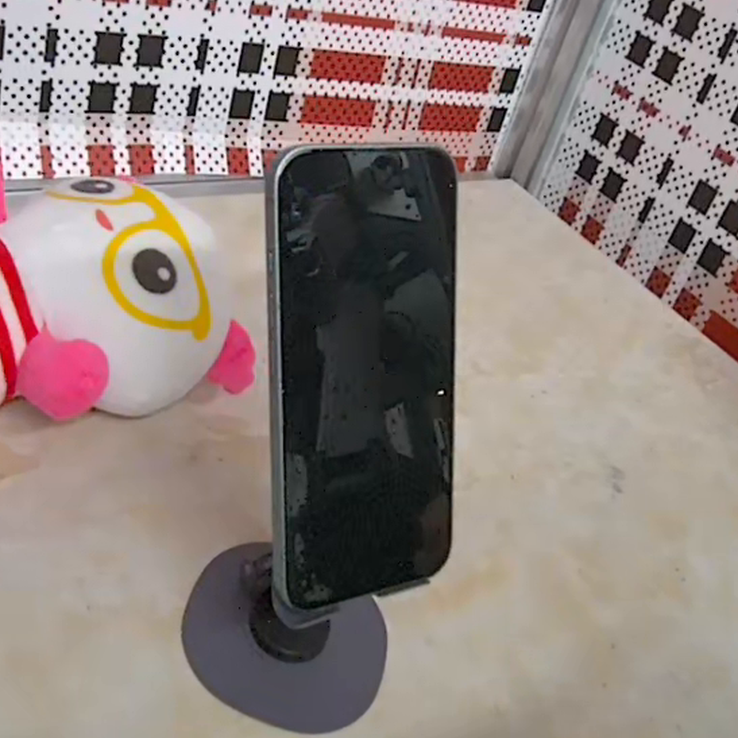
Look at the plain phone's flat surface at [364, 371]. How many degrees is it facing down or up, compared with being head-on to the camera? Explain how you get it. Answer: Normal (right, down, forward): x=0.54, y=0.17, z=-0.82
Result: 12° down
